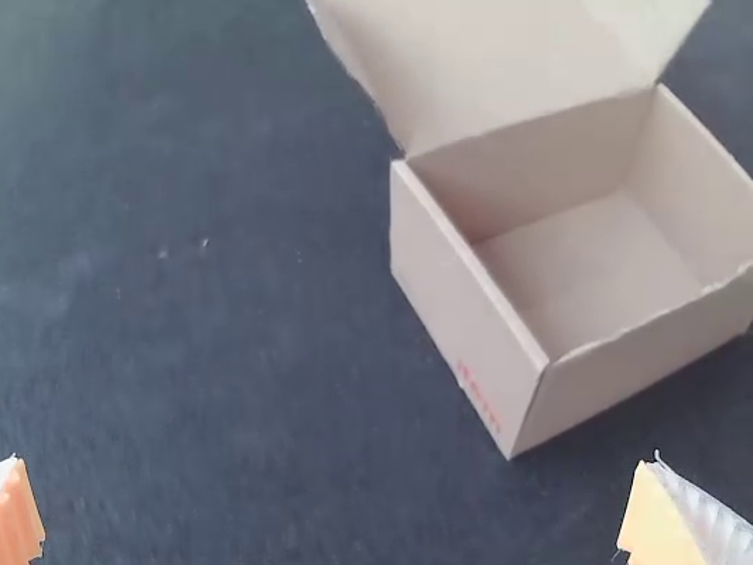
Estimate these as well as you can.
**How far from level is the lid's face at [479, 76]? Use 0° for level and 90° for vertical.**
12°

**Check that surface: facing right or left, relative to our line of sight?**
Right

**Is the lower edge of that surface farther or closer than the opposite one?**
Closer

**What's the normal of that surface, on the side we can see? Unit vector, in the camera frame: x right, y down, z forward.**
(0.09, -0.43, -0.90)

